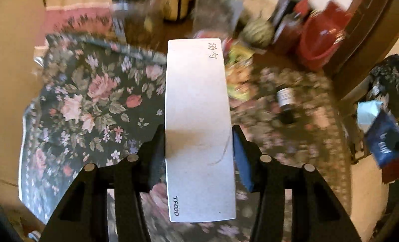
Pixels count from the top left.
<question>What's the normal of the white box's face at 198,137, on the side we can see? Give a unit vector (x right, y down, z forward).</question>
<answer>x=0.03, y=-0.16, z=-0.99</answer>
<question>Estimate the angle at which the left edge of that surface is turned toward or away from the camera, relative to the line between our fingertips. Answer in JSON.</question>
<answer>{"direction": "toward", "degrees": 1}</answer>
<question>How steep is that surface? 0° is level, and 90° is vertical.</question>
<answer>12°</answer>
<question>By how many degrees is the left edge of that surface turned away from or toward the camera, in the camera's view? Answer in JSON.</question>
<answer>{"direction": "toward", "degrees": 1}</answer>
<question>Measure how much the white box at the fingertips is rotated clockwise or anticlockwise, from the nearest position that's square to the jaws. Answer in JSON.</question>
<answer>{"direction": "anticlockwise", "degrees": 3}</answer>
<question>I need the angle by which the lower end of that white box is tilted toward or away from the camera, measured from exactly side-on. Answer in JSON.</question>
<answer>{"direction": "toward", "degrees": 8}</answer>
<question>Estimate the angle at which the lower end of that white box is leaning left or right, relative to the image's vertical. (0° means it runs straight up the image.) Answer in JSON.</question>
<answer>{"direction": "right", "degrees": 2}</answer>
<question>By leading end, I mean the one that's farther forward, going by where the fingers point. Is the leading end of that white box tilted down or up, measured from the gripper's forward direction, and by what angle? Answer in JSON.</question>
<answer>{"direction": "up", "degrees": 54}</answer>
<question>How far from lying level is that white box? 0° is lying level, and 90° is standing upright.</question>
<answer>11°</answer>
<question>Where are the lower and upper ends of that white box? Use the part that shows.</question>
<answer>202,222 and 195,38</answer>
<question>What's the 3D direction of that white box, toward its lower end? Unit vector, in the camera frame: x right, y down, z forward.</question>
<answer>x=0.04, y=0.99, z=-0.16</answer>
